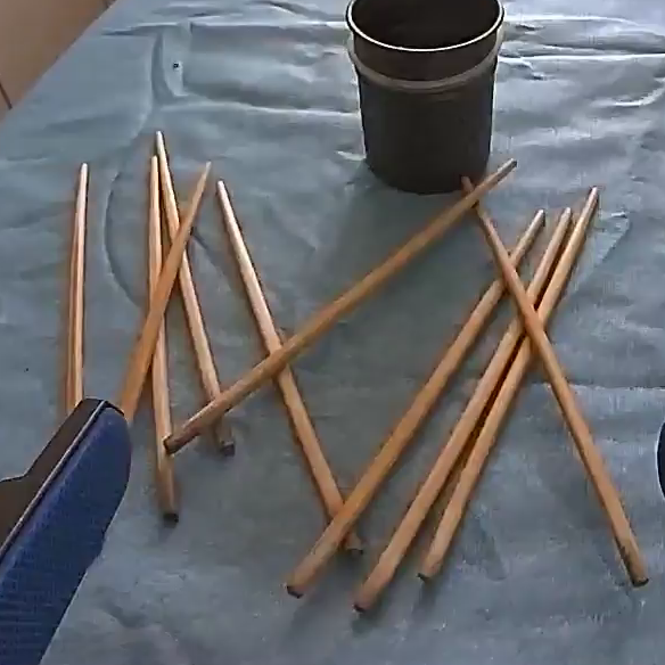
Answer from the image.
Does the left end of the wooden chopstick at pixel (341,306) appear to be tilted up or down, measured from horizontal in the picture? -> down
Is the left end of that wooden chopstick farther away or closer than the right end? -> closer
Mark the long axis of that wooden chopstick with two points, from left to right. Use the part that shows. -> (167,448) and (514,161)
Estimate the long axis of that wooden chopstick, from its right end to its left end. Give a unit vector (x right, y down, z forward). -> x=-0.73, y=0.61, z=-0.31
